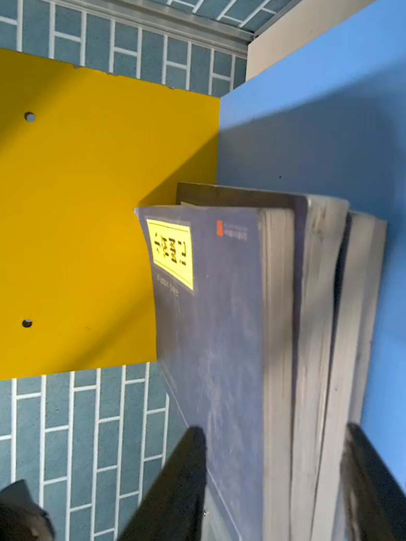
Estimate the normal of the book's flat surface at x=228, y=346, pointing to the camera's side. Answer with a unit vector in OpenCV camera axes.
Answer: x=-0.95, y=0.09, z=-0.30
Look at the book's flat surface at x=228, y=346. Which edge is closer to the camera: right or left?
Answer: the right edge
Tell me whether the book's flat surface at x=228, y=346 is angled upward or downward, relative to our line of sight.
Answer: downward
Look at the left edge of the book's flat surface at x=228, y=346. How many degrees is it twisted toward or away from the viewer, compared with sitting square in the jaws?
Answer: away from the viewer by 62°
